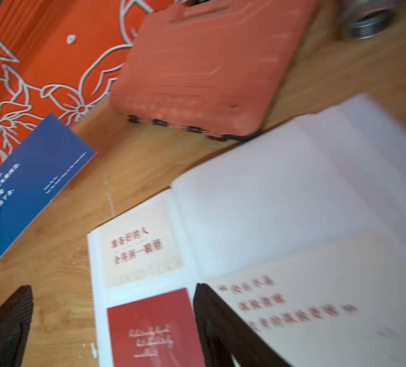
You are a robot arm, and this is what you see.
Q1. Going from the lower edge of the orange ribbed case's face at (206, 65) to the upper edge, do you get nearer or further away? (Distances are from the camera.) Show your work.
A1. Normal (right, down, forward): x=-0.34, y=-0.31, z=-0.89
Result: Further away.

